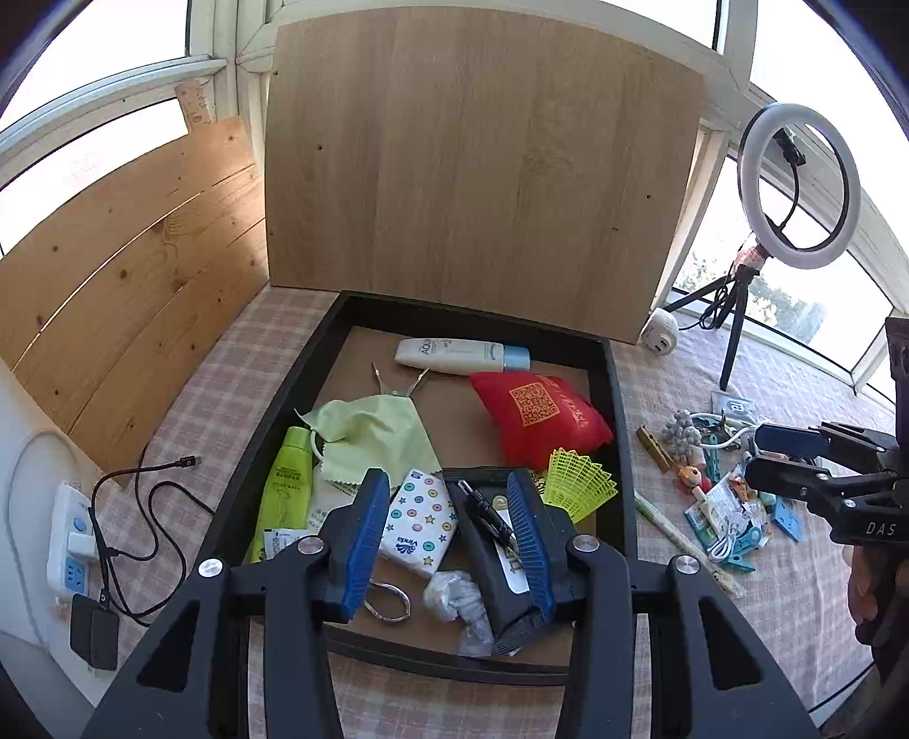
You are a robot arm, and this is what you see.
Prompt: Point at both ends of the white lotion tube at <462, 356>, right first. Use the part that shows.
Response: <530, 360> and <395, 353>

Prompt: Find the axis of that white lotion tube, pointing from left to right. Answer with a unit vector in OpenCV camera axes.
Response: [1.00, 0.05, -0.03]

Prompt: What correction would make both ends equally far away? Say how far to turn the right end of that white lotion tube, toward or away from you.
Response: 0°

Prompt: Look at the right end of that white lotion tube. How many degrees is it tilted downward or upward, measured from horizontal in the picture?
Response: 3° down

